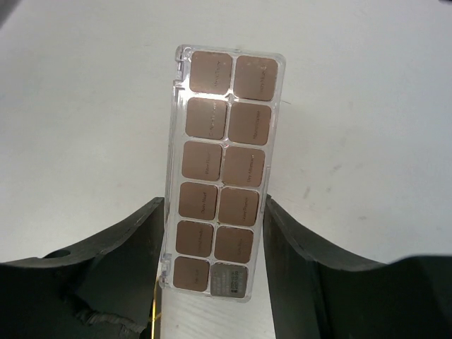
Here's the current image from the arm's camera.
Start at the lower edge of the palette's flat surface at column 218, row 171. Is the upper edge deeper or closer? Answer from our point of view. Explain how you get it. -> Normal (right, down, forward): (-0.07, 0.17, -0.98)
Result: Closer
